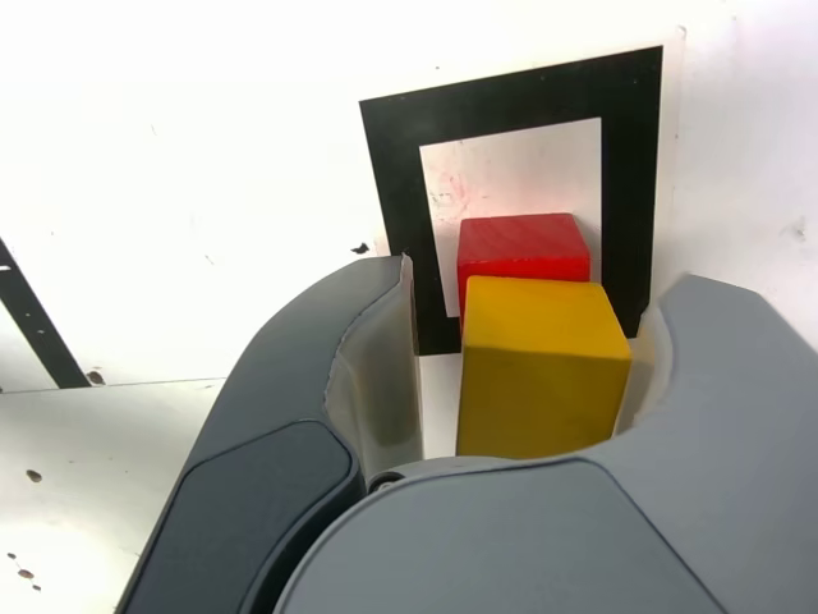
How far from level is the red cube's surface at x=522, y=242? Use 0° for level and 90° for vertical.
90°
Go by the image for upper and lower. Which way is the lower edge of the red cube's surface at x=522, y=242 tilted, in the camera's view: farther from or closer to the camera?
Closer
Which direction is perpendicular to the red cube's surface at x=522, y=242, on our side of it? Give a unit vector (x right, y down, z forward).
x=-0.11, y=-0.87, z=-0.48
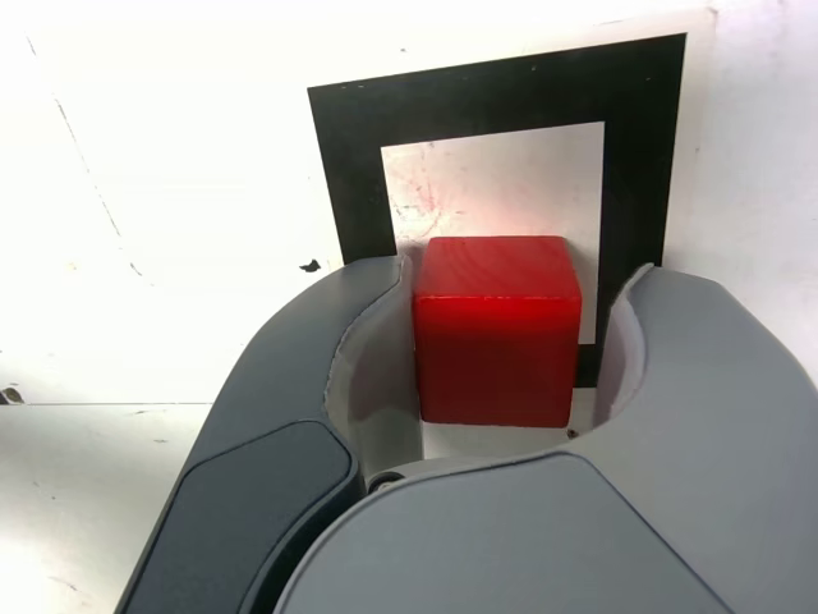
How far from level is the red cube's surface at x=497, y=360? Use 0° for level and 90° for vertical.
3°
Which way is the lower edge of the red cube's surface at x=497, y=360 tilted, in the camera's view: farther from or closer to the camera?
Farther
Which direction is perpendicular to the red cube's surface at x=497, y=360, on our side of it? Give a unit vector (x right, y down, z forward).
x=-0.17, y=0.44, z=-0.88
